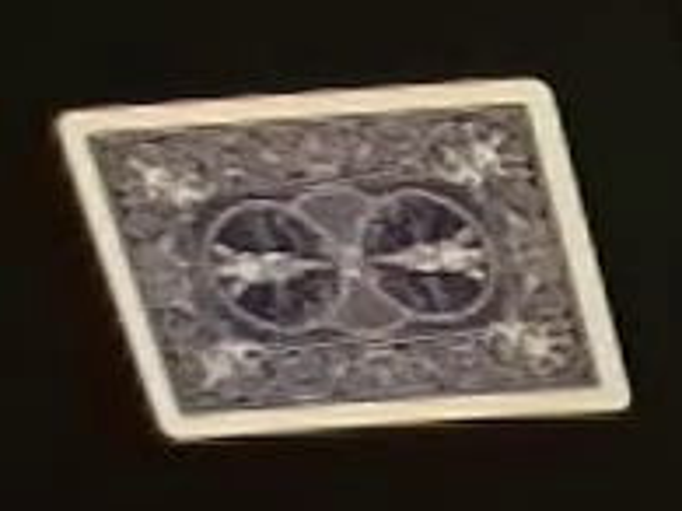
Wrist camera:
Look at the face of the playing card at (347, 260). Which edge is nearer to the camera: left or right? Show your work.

Normal (right, down, forward): (-0.49, 0.35, -0.80)
Result: The right edge.

